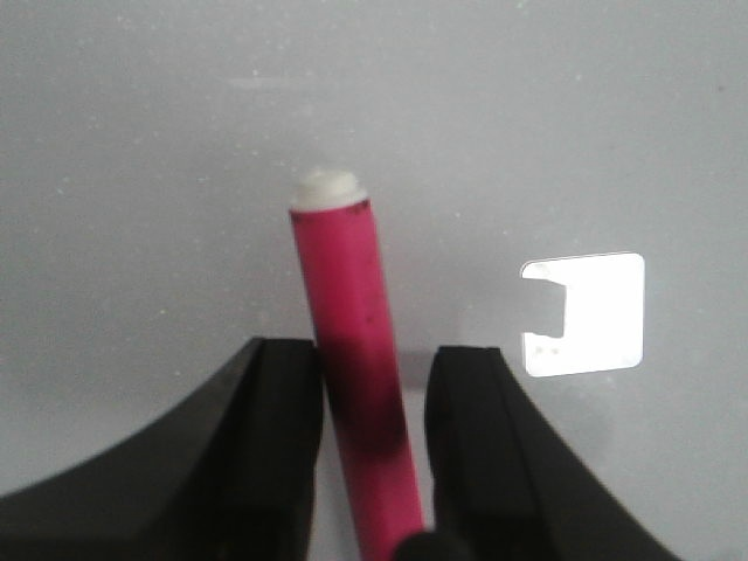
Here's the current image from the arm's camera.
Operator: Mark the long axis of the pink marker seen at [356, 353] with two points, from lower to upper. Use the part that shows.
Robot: [393, 559] and [322, 170]
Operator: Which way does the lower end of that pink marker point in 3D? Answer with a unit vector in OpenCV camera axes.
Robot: x=0.16, y=0.93, z=0.33
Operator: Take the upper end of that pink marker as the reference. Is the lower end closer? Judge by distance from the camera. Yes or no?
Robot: No.
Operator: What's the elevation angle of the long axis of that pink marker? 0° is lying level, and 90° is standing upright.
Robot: 3 deg.
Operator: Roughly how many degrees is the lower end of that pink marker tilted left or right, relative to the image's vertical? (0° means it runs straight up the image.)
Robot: Right by 10 deg.
